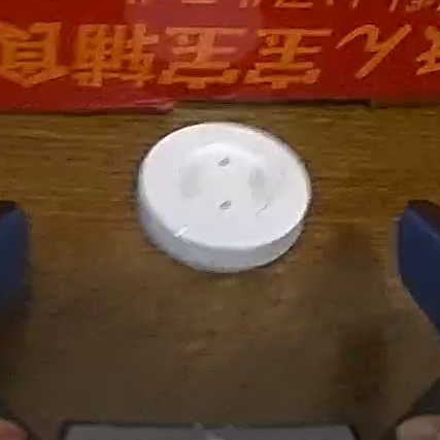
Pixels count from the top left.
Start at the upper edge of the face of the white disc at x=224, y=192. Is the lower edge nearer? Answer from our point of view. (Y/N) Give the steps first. Normal (right, down, forward): x=0.14, y=-0.59, z=-0.80
Result: Y
